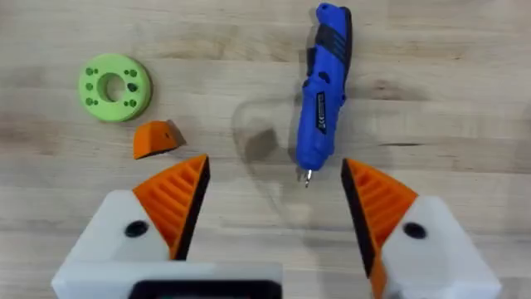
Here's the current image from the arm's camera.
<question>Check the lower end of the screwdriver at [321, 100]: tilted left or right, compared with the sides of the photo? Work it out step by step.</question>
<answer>Ends: lower [305, 187]; upper [339, 4]
Result: Left.</answer>
